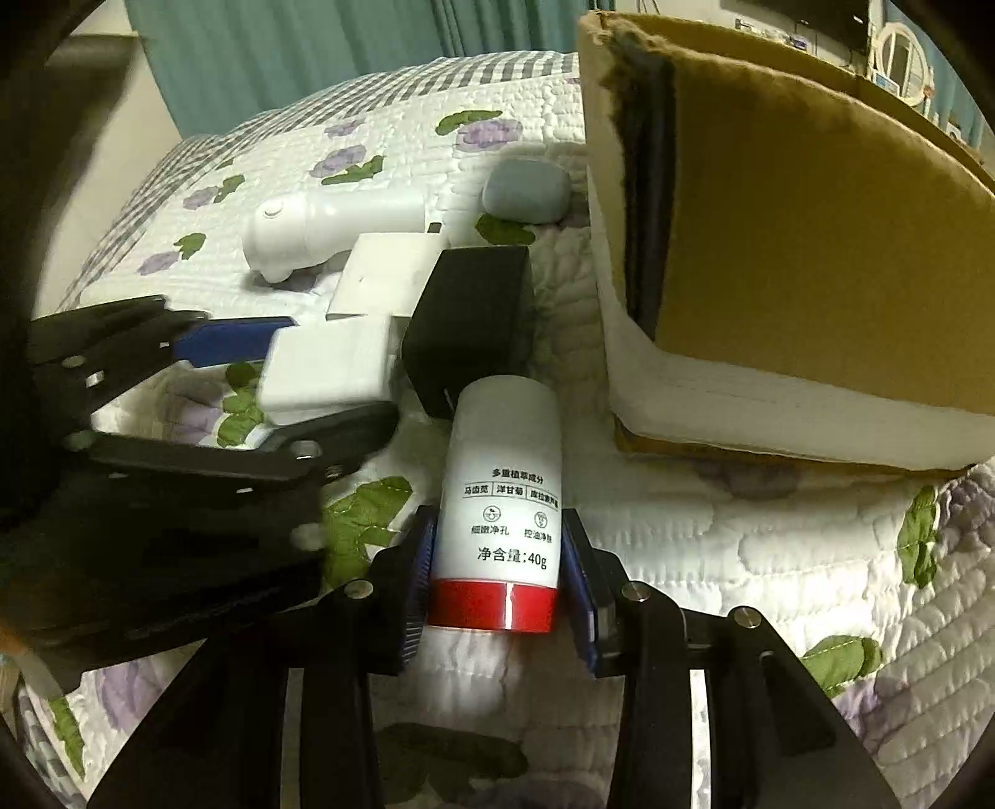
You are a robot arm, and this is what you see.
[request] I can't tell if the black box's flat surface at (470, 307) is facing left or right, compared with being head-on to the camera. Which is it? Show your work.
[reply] Normal (right, down, forward): (-0.10, -0.55, -0.83)
Result: left
